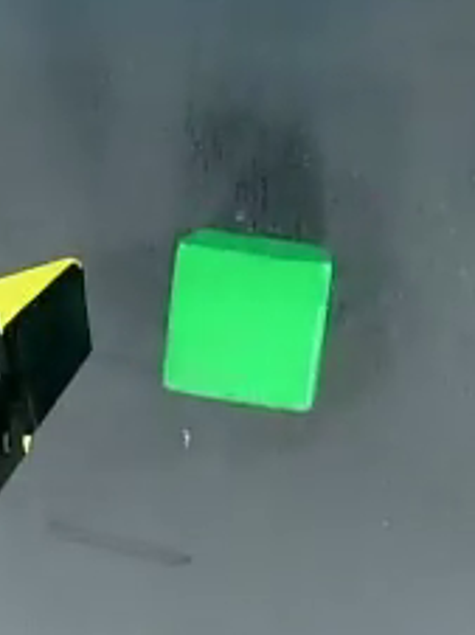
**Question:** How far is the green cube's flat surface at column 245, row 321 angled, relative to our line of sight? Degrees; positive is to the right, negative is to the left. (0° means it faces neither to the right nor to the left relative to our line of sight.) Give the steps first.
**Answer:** Normal (right, down, forward): x=-0.09, y=0.22, z=-0.97
Result: -4

